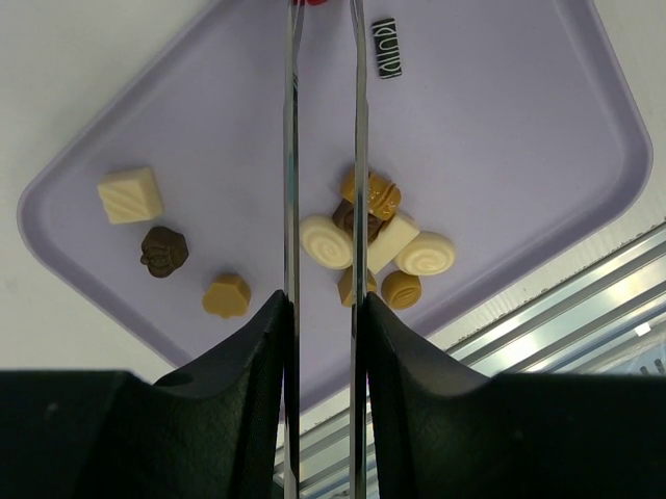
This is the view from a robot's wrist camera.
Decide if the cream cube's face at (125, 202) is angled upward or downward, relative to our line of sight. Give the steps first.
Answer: Normal (right, down, forward): x=0.07, y=0.43, z=-0.90
Result: down
